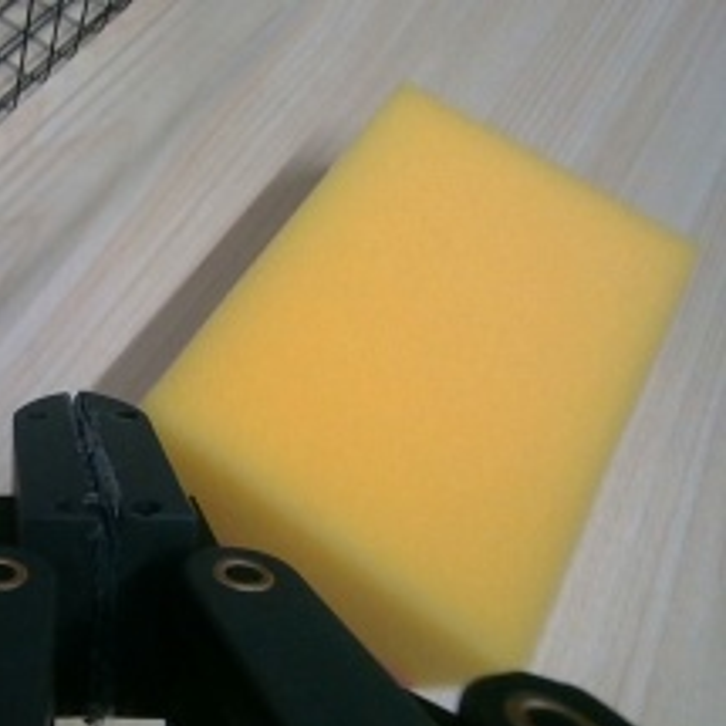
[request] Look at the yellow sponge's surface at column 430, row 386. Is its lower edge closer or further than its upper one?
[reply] Closer.
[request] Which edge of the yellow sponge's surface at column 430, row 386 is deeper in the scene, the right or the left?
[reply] Right.
